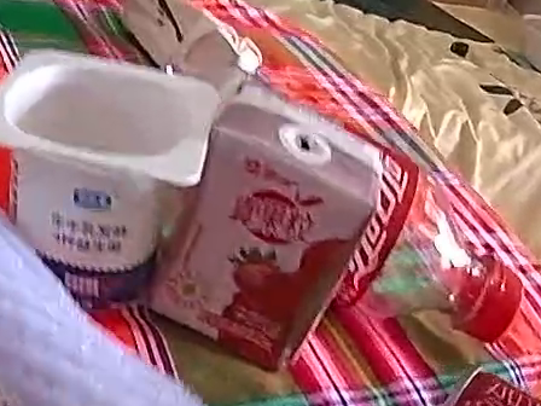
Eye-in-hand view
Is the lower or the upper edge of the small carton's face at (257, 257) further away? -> the lower edge
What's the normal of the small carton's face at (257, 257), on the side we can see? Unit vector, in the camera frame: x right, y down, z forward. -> (-0.15, 0.54, -0.83)
